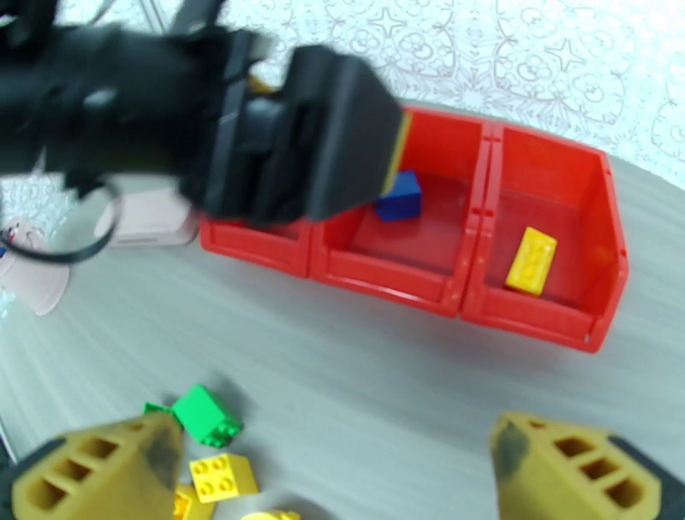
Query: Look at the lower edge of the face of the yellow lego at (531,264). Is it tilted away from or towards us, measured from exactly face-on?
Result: towards
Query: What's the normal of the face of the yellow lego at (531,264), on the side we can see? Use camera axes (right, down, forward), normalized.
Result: [-0.17, -0.54, -0.82]
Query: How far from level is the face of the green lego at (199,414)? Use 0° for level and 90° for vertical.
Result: 1°
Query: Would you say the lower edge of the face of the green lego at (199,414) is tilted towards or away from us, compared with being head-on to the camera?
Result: towards
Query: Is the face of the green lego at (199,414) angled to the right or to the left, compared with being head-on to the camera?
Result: left
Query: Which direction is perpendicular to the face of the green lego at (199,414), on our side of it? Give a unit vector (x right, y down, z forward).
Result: [-0.16, -0.57, -0.81]
